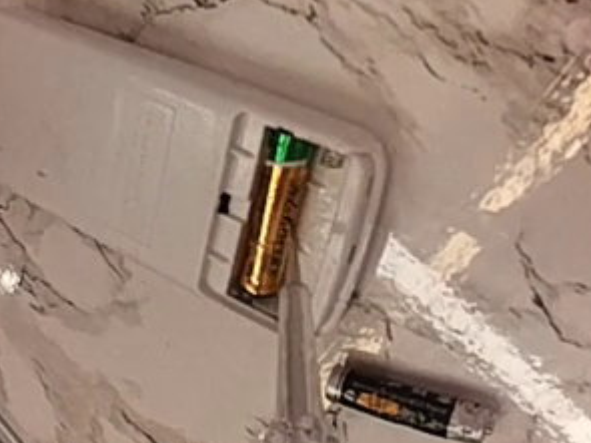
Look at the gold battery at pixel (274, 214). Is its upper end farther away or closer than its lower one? closer
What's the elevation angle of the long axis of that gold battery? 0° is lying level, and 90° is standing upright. 2°
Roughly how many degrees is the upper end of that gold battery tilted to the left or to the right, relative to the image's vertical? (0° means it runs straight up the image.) 14° right
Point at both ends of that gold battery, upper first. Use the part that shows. (294, 132) and (254, 296)
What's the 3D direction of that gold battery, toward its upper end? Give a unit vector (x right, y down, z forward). (0.23, -0.88, -0.41)
